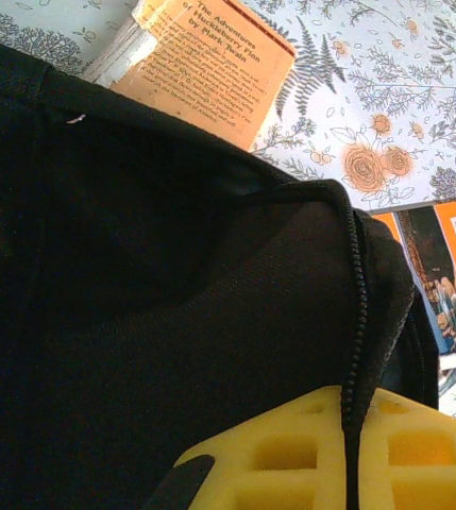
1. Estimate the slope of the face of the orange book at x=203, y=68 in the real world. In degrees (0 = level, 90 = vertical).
4 degrees
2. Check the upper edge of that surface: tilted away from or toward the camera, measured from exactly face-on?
Away from the camera
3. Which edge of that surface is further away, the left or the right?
The right edge
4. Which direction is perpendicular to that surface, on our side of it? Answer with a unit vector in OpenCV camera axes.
(0.33, -0.20, -0.92)
